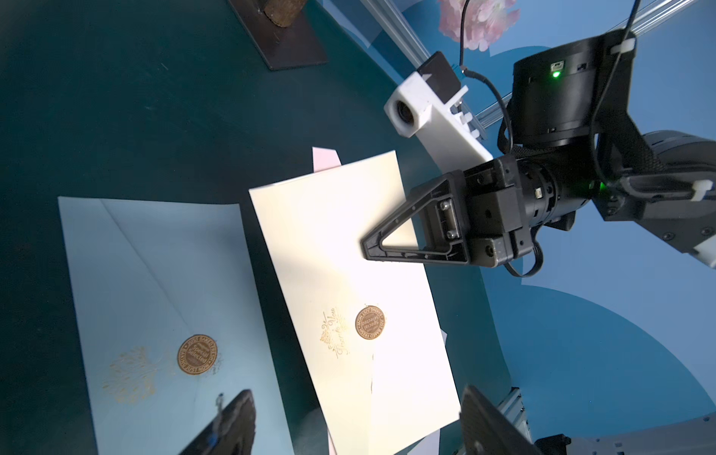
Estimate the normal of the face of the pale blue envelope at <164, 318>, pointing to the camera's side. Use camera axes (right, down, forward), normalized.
(0.71, -0.30, -0.63)

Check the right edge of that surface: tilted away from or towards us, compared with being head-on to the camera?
away from us

